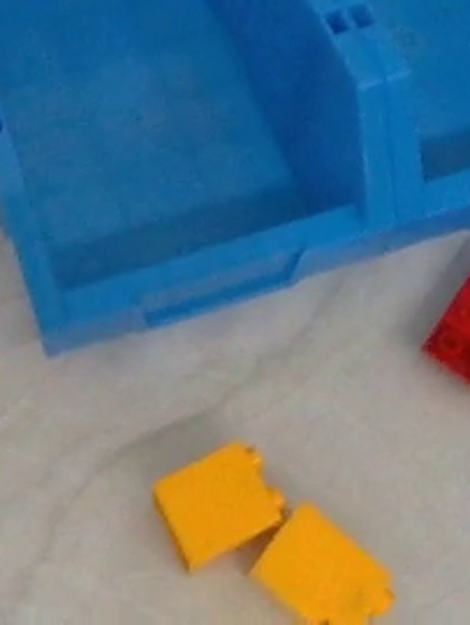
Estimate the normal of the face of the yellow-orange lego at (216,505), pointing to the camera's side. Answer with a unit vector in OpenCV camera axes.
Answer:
[0.08, -0.28, -0.96]
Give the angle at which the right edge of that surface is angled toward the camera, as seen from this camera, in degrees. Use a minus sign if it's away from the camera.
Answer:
-3
